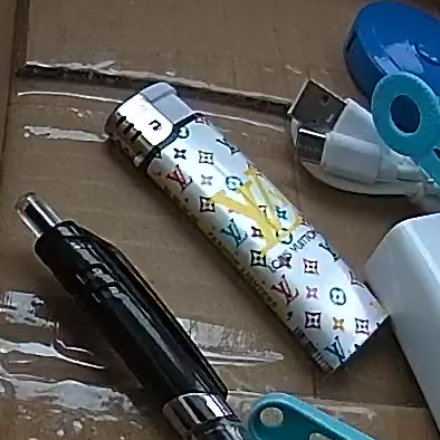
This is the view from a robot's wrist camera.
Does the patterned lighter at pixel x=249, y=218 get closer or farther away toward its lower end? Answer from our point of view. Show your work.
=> Ends: lower x=361, y=347; upper x=128, y=98
Axis, upper to lower (right, down, forward): x=0.67, y=0.70, z=-0.23
Result: Closer.
